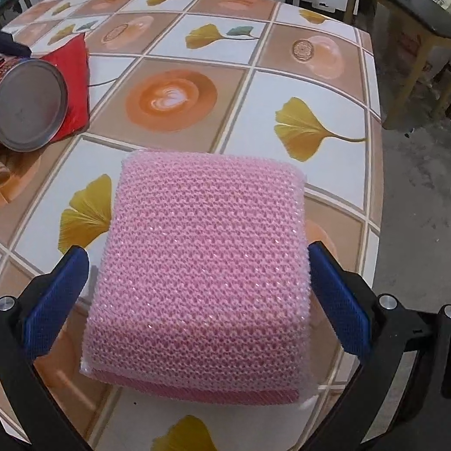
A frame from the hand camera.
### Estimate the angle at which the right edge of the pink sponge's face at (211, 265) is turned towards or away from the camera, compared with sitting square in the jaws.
6 degrees towards.

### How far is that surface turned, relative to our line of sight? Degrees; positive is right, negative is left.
-3

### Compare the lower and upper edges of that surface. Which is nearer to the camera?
Lower.

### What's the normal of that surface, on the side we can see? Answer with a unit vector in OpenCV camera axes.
(0.00, -0.40, -0.92)

